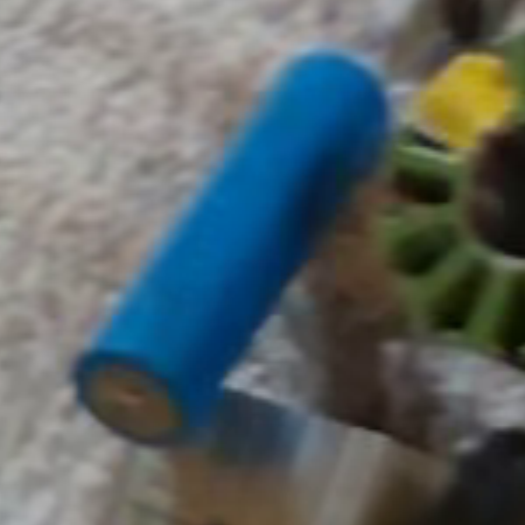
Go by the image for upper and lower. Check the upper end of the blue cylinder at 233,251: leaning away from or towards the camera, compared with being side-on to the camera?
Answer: Away
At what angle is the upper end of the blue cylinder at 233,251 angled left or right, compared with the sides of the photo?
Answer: Right by 34°
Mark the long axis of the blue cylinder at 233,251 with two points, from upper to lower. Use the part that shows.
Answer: 361,61 and 112,430
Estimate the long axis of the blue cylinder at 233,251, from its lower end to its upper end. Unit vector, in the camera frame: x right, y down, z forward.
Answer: [0.46, -0.74, 0.48]
